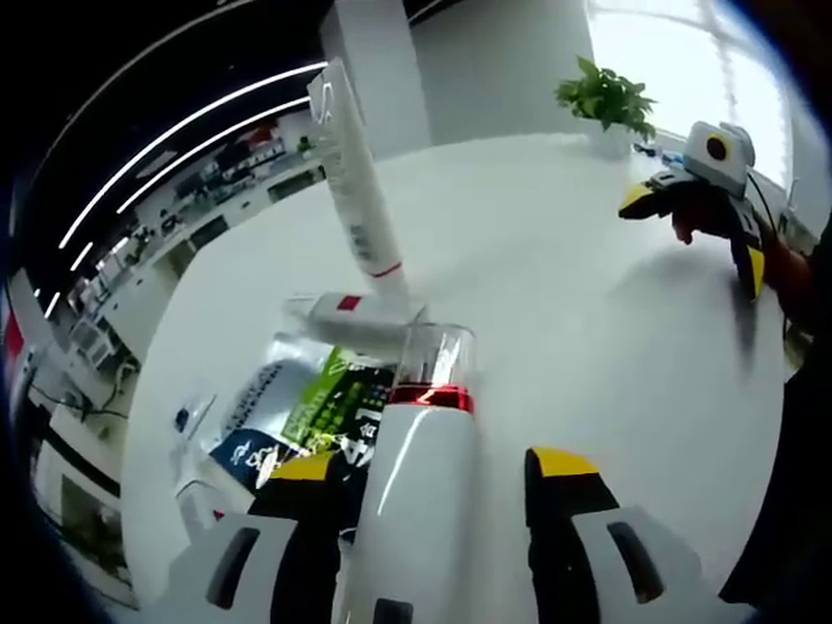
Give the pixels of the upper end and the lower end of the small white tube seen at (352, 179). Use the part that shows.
(320, 63) and (390, 298)

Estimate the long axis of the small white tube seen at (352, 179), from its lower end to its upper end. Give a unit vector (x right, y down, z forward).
x=-0.21, y=-0.75, z=-0.63

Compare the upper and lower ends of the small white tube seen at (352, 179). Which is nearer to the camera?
The upper end

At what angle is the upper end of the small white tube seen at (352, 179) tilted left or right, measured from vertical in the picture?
17° left

